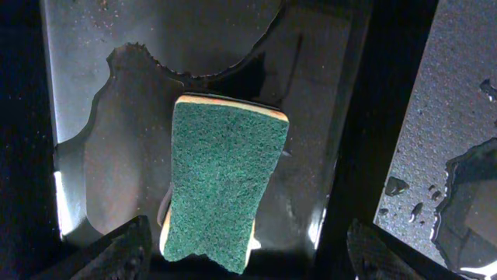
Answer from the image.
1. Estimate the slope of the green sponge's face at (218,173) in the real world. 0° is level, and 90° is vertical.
2°.
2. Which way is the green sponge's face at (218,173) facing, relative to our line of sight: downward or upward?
Downward.
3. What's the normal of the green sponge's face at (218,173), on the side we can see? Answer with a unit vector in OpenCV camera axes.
x=0.08, y=0.29, z=-0.95
